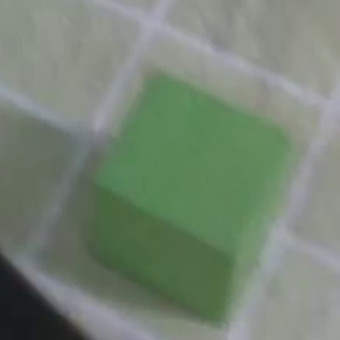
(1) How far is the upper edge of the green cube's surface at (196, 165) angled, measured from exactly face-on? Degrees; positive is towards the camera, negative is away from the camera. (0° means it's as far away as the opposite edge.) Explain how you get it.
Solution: Normal (right, down, forward): [0.12, -0.47, -0.88]
Result: -29
